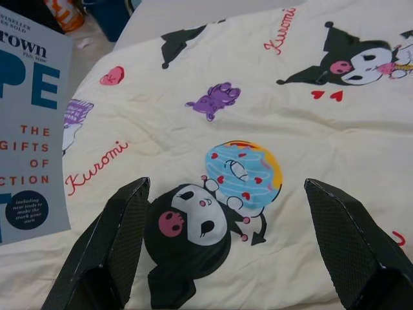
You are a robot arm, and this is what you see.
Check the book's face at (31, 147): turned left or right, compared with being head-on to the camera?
Right.
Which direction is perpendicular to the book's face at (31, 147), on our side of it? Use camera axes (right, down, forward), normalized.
x=0.82, y=-0.03, z=-0.58
